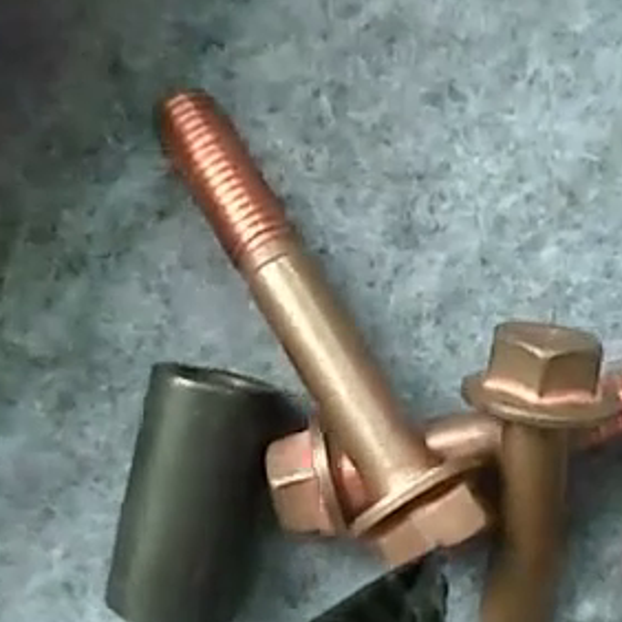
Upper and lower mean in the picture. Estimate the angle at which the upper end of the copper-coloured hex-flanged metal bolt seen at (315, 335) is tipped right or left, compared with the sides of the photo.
31 degrees left

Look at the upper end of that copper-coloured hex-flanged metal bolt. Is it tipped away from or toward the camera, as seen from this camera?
Away

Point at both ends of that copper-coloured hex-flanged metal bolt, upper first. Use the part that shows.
(173, 95) and (444, 552)

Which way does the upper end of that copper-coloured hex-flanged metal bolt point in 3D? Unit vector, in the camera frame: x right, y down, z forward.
(-0.46, -0.79, 0.40)

